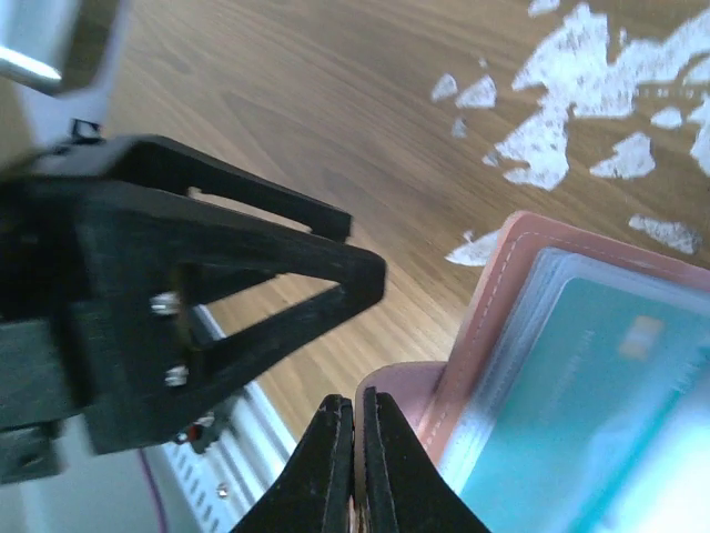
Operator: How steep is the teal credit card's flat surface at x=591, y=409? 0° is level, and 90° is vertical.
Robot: 36 deg
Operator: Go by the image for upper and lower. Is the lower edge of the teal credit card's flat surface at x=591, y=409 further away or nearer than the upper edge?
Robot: further away
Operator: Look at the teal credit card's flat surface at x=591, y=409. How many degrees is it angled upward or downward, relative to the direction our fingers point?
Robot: 8 deg upward
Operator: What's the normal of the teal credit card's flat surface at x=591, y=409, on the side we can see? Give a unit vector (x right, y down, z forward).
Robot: x=-0.17, y=0.31, z=-0.94
